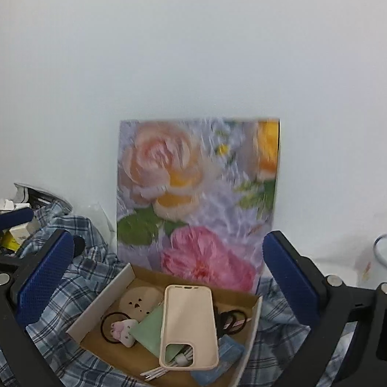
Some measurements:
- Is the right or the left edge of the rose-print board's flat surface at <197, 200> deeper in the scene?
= Left
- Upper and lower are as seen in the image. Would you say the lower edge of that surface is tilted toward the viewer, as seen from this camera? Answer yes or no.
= No
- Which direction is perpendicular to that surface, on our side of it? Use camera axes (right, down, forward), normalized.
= [-0.37, 0.13, -0.92]
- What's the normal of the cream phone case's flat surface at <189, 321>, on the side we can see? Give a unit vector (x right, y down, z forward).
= [0.03, -0.90, -0.43]
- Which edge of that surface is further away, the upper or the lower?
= Upper
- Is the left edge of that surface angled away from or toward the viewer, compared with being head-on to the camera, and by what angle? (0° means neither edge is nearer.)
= 3° toward
